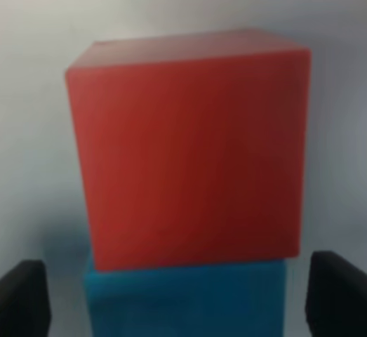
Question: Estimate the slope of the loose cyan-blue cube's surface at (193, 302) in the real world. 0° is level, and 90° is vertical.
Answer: 1°

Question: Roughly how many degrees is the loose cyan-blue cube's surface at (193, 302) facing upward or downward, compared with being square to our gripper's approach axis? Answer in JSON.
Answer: {"direction": "none", "degrees": 0}

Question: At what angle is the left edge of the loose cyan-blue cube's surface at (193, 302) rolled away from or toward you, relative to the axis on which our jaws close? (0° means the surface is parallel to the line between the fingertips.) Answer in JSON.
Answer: {"direction": "toward", "degrees": 1}

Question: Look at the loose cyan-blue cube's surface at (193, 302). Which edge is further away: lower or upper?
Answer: lower

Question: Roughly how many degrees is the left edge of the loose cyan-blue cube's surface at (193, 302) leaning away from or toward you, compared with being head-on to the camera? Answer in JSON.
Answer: {"direction": "toward", "degrees": 8}

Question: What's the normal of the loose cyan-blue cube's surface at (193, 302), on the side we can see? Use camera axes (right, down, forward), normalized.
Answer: [0.09, 0.39, -0.92]

